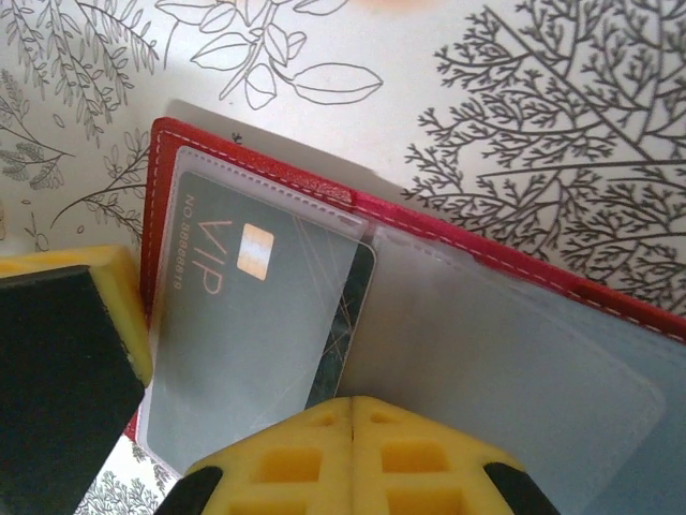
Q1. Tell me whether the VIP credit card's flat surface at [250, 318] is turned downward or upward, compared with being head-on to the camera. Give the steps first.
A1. Normal (right, down, forward): x=-0.42, y=0.20, z=-0.88
Result: down

